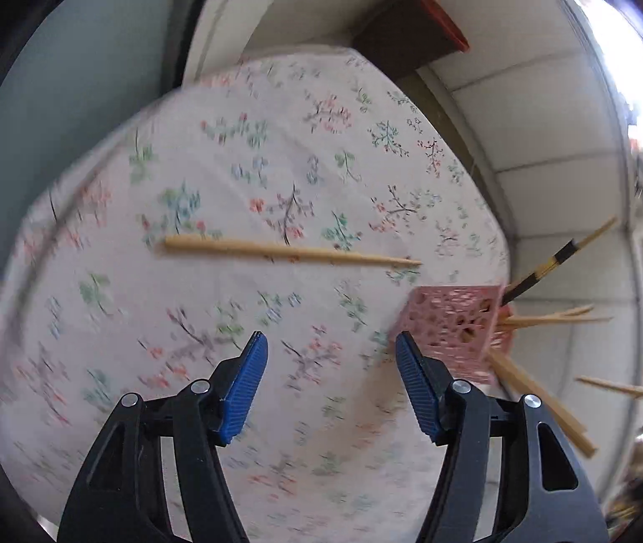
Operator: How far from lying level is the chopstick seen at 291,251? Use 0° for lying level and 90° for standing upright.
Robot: 0 degrees
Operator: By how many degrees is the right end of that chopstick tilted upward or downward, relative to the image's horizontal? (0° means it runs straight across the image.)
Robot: down by 5 degrees
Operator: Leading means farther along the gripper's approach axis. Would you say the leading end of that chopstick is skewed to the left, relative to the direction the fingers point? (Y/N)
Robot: N
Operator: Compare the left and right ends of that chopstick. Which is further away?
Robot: right
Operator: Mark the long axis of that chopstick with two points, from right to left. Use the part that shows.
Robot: 420,264 and 163,242
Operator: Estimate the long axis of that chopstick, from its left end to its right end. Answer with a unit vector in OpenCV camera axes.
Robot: [0.85, 0.04, 0.53]
